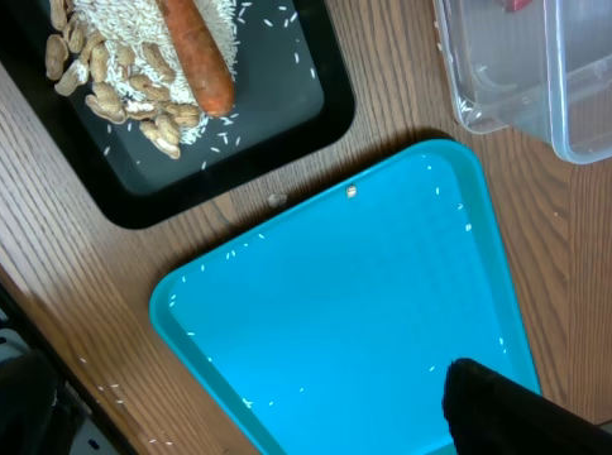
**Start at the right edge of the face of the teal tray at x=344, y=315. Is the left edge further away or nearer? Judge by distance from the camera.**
nearer

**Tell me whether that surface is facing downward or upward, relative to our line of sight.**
downward

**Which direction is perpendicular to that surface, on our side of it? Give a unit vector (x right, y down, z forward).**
(0.23, 0.44, -0.87)

